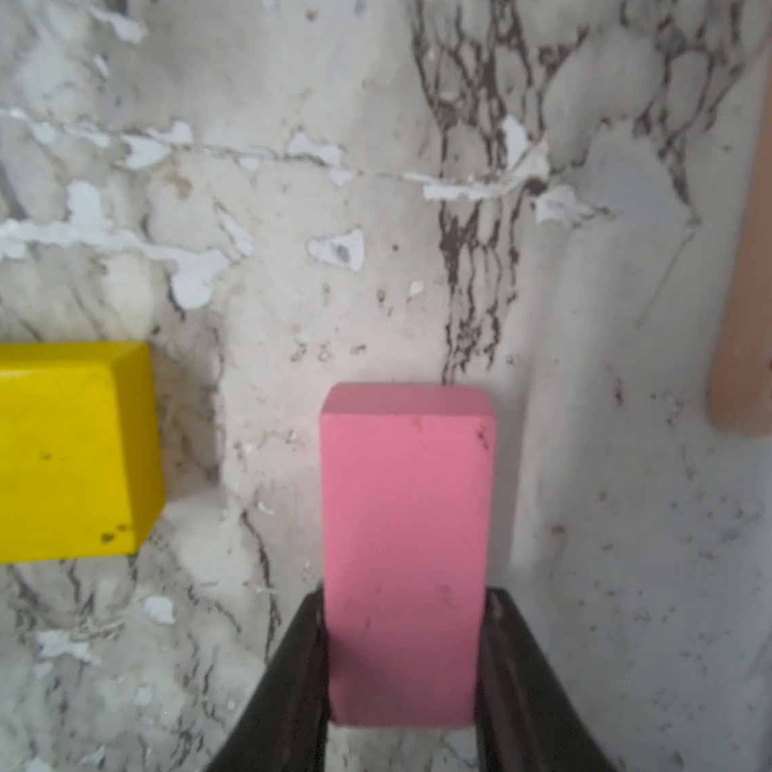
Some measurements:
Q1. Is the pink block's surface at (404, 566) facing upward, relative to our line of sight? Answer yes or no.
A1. No

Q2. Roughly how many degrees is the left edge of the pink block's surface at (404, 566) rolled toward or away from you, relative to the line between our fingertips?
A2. 0°

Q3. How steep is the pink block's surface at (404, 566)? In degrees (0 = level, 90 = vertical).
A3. 10°

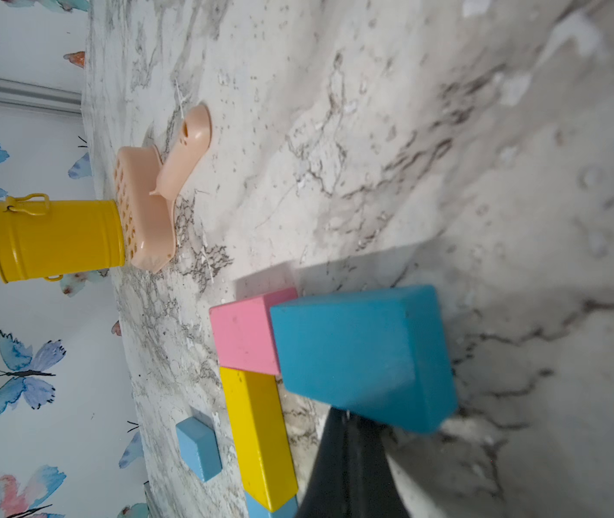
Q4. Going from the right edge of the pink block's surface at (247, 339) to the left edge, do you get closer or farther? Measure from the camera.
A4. Farther

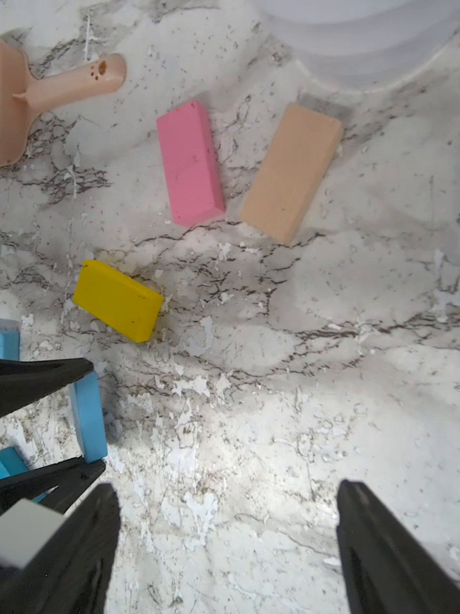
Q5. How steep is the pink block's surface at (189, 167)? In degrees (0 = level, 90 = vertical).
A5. 2°

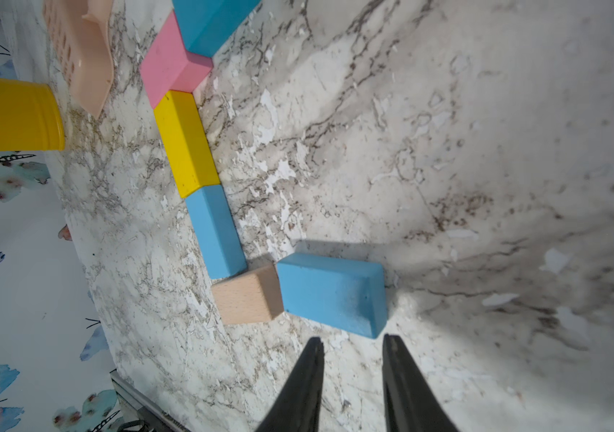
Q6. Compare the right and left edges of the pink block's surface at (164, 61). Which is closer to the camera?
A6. Right

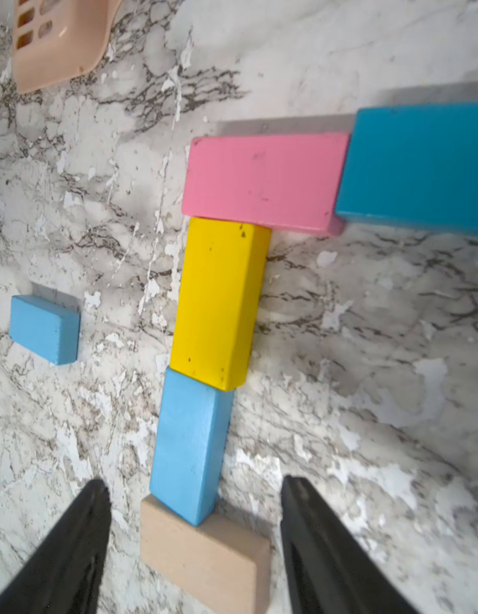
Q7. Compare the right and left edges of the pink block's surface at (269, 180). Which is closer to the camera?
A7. Right

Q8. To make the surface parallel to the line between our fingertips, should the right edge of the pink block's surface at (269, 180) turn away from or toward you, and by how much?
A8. Turn it away from me by 36°

